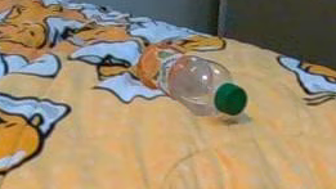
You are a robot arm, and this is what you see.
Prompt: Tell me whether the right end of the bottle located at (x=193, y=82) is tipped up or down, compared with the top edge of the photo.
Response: down

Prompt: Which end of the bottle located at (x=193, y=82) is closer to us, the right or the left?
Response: the right end

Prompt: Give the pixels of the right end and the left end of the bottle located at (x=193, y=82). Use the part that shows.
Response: (x=245, y=106) and (x=140, y=57)

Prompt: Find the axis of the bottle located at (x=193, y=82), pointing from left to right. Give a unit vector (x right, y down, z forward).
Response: (0.55, 0.27, -0.79)

